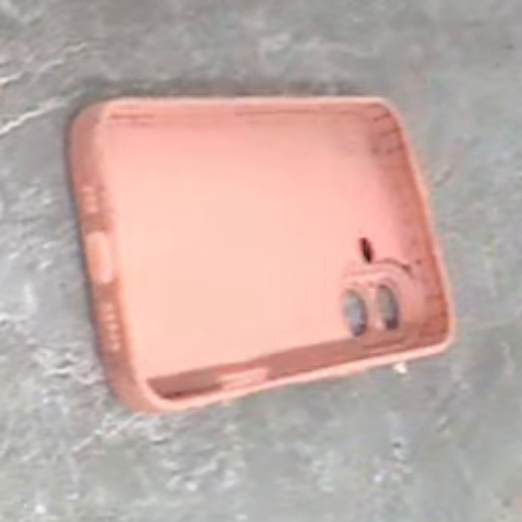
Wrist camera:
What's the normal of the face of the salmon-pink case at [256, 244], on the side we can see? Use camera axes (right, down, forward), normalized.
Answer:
(0.84, -0.14, -0.53)
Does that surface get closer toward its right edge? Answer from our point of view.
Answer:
No.
